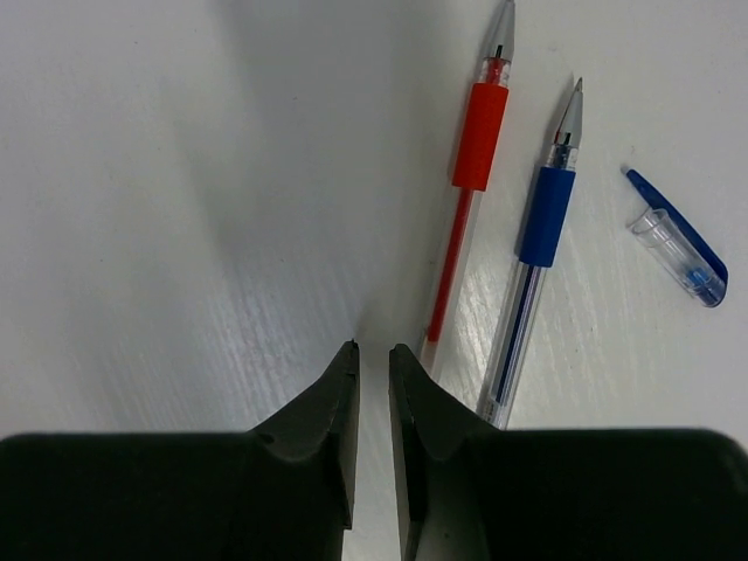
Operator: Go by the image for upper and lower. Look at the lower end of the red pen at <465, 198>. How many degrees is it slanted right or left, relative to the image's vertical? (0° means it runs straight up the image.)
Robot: 13 degrees left.
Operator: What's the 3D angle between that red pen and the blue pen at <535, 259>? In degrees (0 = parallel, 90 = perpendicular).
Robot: 1 degree.
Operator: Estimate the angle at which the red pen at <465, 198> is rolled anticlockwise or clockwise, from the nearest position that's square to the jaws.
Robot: 12 degrees clockwise.
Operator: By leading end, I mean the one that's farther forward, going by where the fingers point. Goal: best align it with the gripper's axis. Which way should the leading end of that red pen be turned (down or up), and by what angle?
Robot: Turn it 60 degrees down.
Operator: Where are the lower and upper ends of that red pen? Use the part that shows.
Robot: <426, 368> and <511, 0>
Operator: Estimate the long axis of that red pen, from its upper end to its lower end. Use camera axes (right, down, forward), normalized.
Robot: (-0.17, 0.94, 0.30)
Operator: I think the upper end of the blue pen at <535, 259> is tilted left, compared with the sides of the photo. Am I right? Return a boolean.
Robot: False
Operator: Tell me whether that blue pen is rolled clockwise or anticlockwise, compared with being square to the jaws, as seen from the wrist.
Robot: Clockwise.
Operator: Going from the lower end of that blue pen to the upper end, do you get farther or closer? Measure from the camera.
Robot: Closer.
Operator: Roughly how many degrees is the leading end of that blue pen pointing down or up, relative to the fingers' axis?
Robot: 60 degrees up.
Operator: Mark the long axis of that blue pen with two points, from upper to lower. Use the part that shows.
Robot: <584, 79> and <488, 424>
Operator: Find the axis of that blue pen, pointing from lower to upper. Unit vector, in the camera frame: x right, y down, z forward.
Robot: (0.16, -0.94, -0.31)
